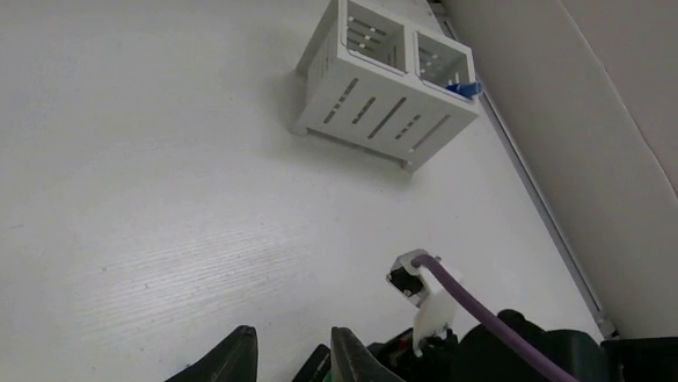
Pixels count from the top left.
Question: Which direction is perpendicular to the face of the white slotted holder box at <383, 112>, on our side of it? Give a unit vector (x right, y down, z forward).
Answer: x=-0.01, y=0.84, z=-0.55

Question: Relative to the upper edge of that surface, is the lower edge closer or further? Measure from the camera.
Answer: Further.

